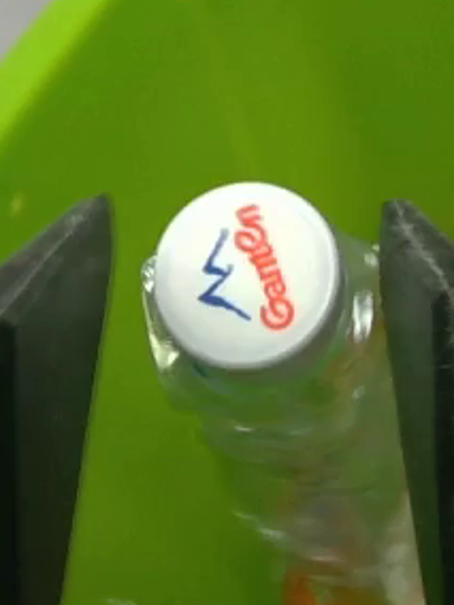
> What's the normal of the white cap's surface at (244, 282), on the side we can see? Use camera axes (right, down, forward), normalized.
(-0.19, -0.32, -0.93)
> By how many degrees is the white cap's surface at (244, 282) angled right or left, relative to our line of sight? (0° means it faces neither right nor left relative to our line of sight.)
Left by 11°.
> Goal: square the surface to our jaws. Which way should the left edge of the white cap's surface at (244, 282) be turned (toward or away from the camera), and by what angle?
Turn it toward the camera by 6°.
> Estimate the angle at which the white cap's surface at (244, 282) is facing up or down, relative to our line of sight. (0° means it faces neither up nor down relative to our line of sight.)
Up by 20°.
